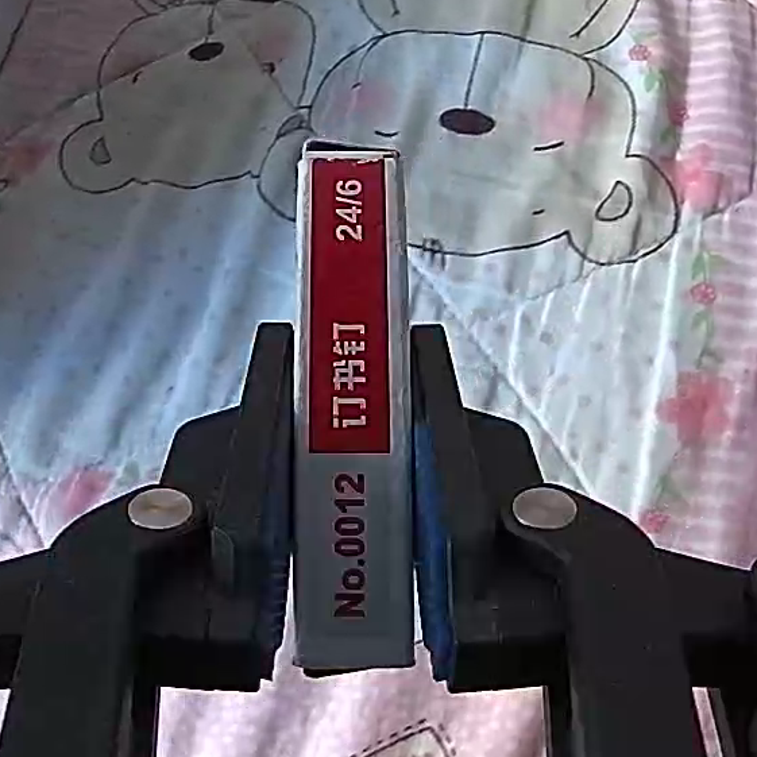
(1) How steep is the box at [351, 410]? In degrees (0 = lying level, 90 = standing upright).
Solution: 5°
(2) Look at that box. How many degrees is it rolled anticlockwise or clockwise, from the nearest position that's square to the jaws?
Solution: 1° anticlockwise
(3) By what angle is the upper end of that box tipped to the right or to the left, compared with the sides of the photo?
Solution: 1° to the left
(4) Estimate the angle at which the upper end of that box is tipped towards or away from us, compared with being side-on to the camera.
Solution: 8° away from us
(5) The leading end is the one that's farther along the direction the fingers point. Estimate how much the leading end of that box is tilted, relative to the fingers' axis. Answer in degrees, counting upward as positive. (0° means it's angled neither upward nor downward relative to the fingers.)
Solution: 49
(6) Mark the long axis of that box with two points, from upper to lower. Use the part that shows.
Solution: [348, 146] and [354, 671]
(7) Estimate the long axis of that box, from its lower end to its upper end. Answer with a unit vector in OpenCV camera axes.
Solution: (-0.02, -0.99, 0.16)
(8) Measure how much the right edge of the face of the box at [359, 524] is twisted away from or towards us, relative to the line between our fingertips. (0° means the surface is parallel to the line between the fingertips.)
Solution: 1° away from us
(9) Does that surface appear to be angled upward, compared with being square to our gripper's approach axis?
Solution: yes
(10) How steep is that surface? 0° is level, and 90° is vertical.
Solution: 19°
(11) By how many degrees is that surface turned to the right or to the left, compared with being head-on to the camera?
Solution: 2° to the right
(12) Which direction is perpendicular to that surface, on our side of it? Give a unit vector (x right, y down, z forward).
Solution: (0.06, -0.12, -0.99)
